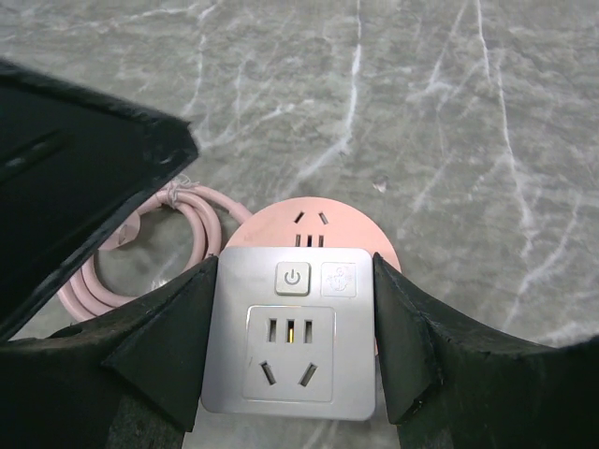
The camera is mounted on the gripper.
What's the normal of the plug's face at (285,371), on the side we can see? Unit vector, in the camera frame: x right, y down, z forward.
[0.04, -0.35, -0.94]
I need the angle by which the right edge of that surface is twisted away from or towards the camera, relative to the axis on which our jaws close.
away by 4°
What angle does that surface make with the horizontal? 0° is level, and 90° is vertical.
7°
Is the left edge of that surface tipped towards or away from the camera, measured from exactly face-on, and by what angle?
towards by 1°
